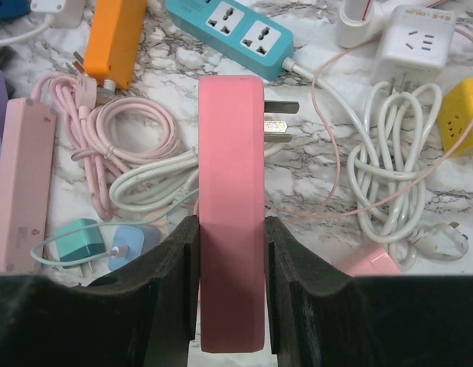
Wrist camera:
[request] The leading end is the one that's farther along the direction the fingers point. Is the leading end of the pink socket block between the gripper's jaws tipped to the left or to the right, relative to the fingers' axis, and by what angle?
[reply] to the right by 1°
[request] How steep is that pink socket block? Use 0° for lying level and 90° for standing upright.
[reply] 6°
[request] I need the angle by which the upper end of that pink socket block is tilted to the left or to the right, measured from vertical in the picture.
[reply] 0°
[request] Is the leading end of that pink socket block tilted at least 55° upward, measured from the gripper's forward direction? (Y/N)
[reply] N
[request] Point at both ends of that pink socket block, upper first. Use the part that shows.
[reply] (231, 75) and (231, 352)
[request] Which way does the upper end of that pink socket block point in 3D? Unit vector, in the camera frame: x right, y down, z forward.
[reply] [0.00, -1.00, 0.07]
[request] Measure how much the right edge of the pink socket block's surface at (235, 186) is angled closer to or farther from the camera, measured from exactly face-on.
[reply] 0°
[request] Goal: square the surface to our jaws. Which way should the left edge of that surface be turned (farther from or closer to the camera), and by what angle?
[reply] turn it farther from the camera by 2°
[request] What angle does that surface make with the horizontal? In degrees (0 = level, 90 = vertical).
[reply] 12°
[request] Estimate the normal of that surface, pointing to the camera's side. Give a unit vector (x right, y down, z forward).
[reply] [0.00, -0.07, -1.00]
